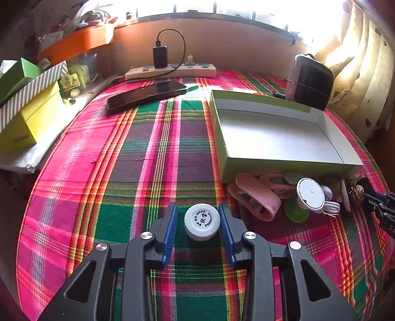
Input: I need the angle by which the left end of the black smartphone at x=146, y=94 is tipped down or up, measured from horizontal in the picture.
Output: Down by 15°.
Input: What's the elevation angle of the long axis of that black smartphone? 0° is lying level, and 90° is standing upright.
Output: 0°.
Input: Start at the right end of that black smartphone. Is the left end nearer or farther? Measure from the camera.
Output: Nearer.
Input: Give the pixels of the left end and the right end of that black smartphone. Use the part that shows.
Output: x=106, y=107 and x=187, y=86
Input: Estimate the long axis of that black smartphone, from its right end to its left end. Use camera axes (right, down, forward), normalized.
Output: [-0.87, 0.34, -0.35]
